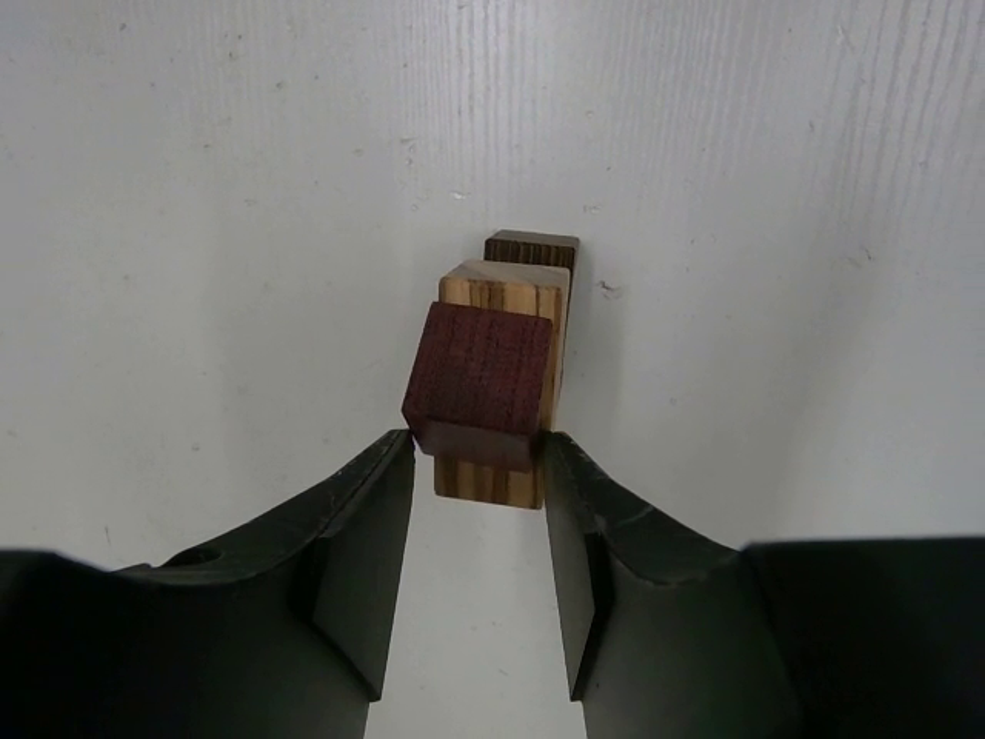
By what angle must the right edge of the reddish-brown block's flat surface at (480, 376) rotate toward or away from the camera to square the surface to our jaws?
Turn it 4° away from the camera.
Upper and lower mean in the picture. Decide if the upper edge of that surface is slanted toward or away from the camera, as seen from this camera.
Away from the camera.
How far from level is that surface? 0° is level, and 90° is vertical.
39°.
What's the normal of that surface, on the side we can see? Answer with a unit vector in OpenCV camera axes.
x=-0.08, y=-0.34, z=-0.94
